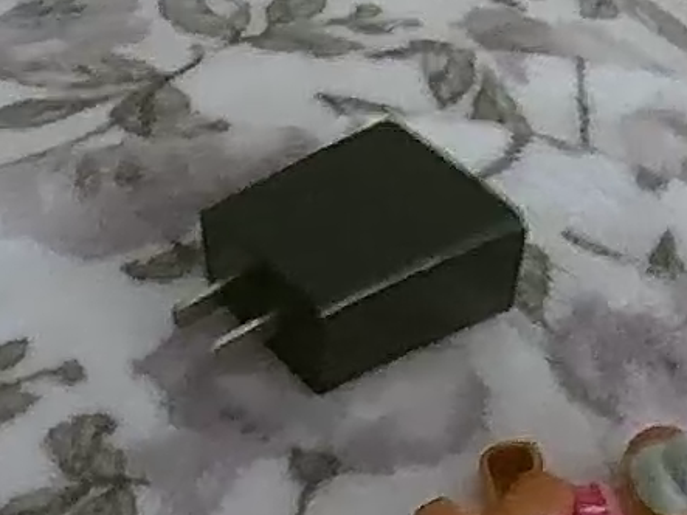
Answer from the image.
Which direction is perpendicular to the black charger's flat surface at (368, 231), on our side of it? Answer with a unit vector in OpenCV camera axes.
(0.04, -0.69, -0.73)
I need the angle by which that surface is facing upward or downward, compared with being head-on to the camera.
45° upward
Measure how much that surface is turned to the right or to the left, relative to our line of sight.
5° to the right
